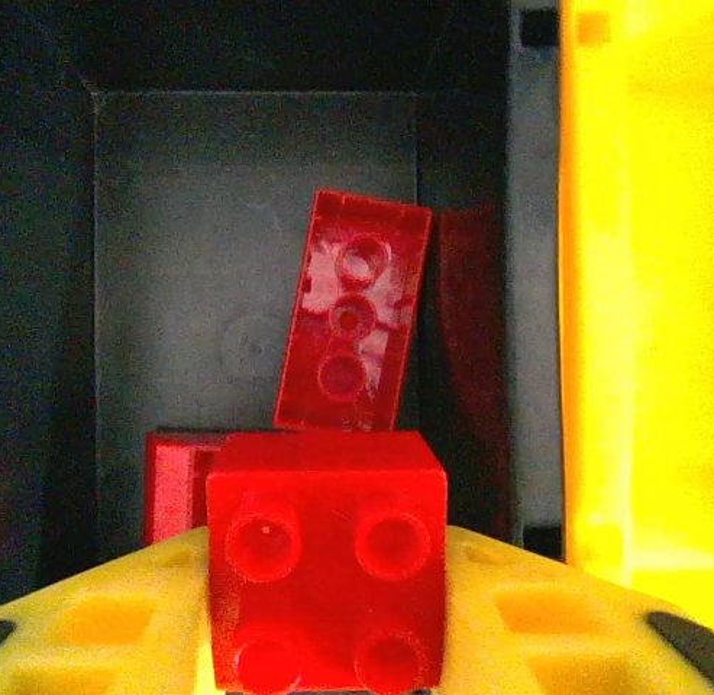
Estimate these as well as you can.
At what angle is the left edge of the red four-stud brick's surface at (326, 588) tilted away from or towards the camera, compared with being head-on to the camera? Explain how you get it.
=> Normal (right, down, forward): [0.05, 0.07, -1.00]
Result: 0 degrees.
